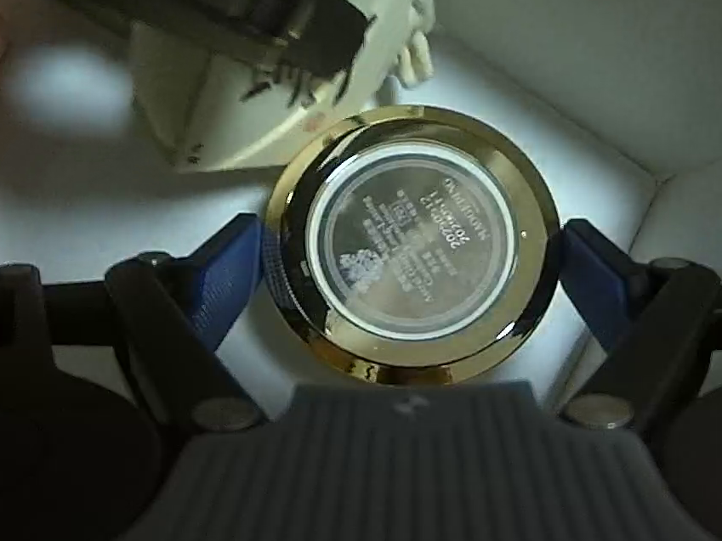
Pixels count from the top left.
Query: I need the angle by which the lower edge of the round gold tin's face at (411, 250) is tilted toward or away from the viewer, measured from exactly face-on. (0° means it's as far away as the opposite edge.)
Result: toward by 8 degrees
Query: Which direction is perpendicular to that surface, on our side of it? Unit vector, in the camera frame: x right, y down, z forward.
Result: [0.00, -0.10, -0.99]
